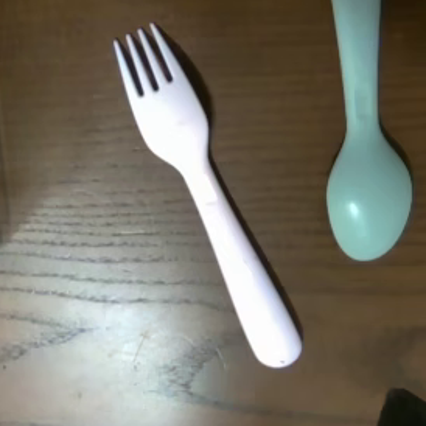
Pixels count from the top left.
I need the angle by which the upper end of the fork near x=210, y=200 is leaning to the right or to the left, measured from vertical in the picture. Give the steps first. Ends: upper x=131, y=32; lower x=286, y=365
Result: 25° left.
